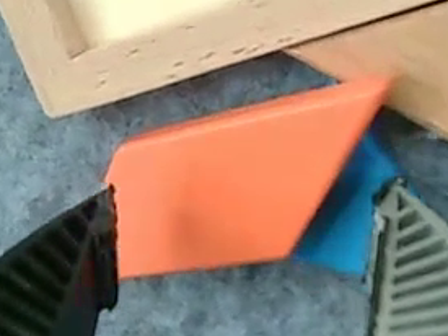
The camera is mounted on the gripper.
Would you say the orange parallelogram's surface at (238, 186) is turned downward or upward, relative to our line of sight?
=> down
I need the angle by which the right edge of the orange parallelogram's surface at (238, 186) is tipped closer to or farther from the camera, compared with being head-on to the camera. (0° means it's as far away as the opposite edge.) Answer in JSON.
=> {"direction": "closer", "degrees": 24}
